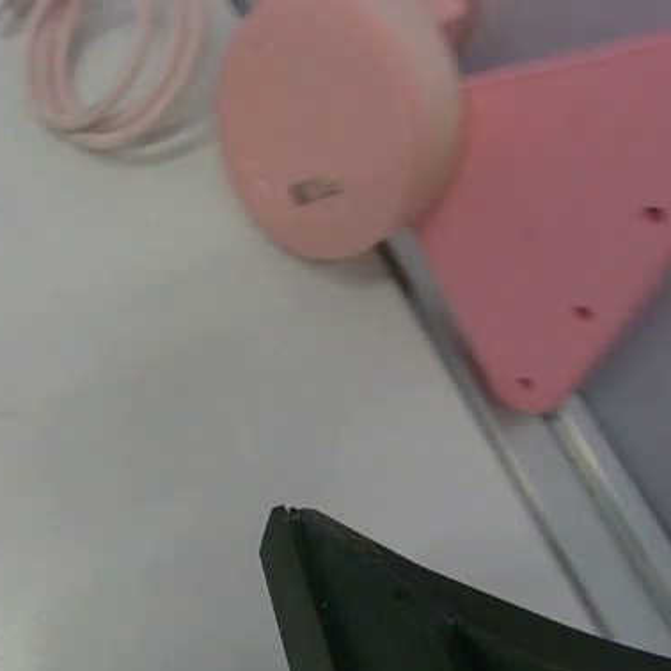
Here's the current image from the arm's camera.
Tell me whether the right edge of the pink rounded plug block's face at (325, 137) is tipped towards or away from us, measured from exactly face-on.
towards
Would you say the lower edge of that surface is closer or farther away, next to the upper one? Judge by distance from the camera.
farther away
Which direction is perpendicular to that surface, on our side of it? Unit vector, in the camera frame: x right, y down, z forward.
(-0.62, 0.38, -0.69)
